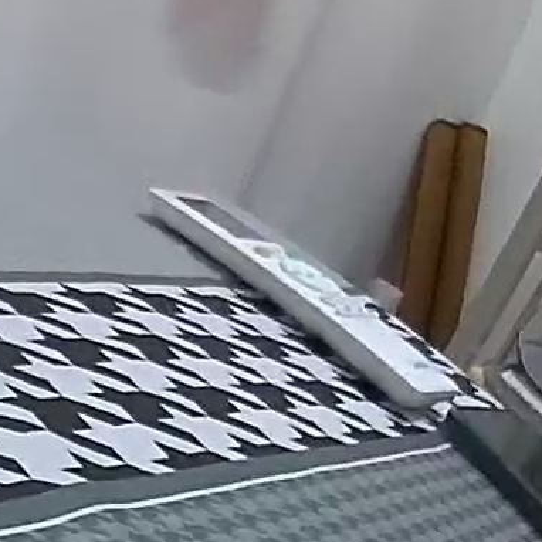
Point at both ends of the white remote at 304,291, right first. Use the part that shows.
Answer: 448,407 and 152,185
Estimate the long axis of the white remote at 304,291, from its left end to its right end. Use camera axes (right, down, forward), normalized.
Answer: x=0.69, y=0.50, z=-0.52
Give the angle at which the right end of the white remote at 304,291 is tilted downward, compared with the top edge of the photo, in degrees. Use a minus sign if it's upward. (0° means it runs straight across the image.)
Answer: 37
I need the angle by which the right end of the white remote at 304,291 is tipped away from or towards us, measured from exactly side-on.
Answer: towards us by 30 degrees
